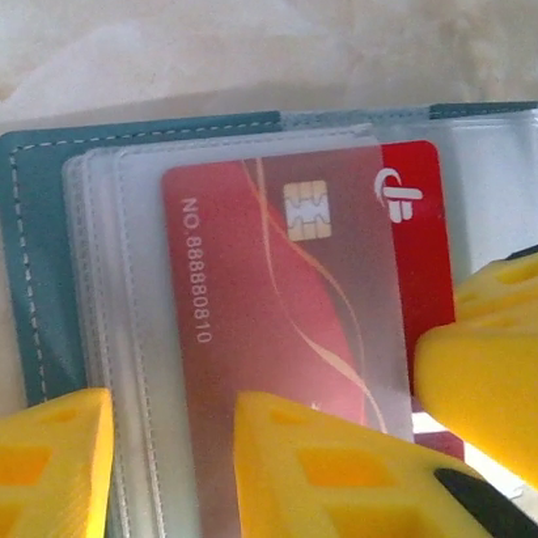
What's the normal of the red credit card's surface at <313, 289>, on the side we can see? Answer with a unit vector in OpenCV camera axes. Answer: x=0.31, y=0.09, z=-0.95
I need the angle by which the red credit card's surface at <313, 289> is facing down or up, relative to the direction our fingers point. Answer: Up by 25 deg.
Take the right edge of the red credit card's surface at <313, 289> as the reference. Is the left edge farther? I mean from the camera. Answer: No.
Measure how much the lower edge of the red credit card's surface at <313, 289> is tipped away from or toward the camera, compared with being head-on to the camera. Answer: Away from the camera by 8 deg.
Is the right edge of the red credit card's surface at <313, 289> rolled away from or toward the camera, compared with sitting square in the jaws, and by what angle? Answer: Away from the camera by 7 deg.
